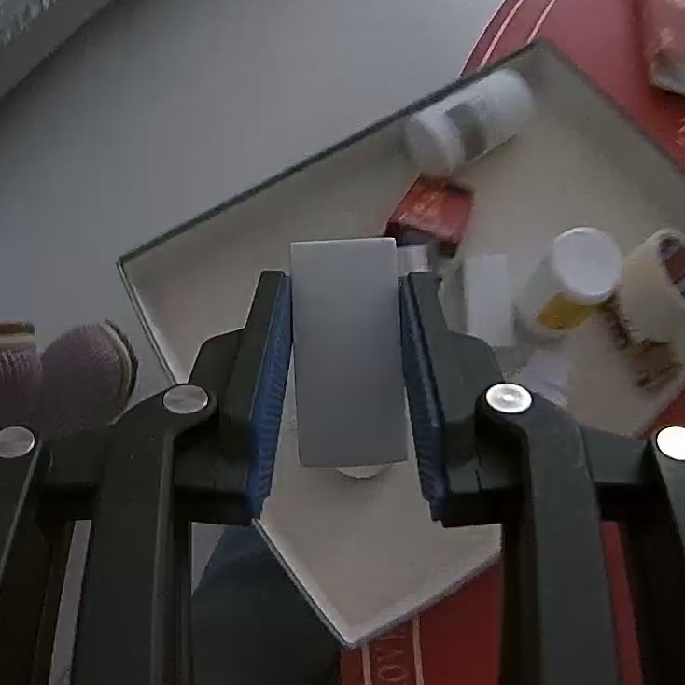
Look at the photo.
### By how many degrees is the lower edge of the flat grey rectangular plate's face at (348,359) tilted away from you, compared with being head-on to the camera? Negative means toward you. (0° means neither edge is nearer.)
3

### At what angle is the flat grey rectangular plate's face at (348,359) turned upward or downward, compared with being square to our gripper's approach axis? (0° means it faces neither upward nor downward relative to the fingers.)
33° upward.

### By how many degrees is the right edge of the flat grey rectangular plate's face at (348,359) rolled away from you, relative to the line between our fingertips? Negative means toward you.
0

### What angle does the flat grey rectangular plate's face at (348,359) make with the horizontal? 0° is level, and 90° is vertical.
17°.

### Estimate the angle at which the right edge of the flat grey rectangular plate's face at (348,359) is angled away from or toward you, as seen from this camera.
1° away from me.

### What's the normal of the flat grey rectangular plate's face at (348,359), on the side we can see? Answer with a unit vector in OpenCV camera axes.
[0.01, 0.03, -1.00]

